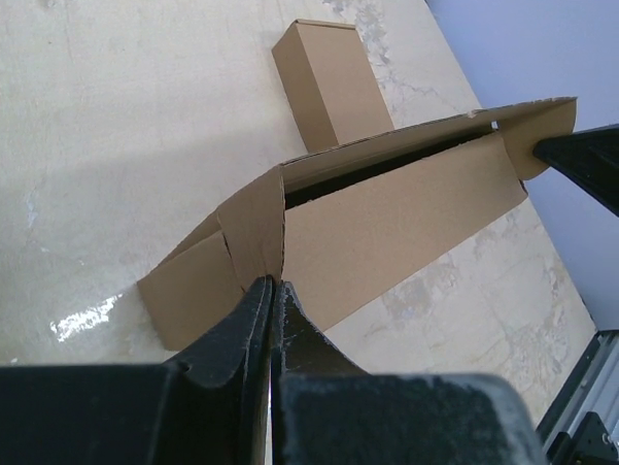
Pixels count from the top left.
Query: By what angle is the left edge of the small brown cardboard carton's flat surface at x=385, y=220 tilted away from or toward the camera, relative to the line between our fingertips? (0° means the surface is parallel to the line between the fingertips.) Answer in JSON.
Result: {"direction": "toward", "degrees": 32}
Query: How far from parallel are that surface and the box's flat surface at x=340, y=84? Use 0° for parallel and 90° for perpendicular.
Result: 5 deg.
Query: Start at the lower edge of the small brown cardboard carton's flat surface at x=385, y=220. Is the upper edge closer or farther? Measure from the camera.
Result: Farther.
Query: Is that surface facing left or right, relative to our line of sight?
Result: Right.
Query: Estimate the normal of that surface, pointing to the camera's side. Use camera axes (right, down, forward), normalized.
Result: [0.57, -0.19, -0.80]
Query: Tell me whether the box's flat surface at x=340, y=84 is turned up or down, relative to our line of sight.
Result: Up.
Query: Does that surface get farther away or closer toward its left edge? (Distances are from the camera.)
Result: Closer.
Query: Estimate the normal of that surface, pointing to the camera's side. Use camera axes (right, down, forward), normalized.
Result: [0.52, -0.26, -0.81]
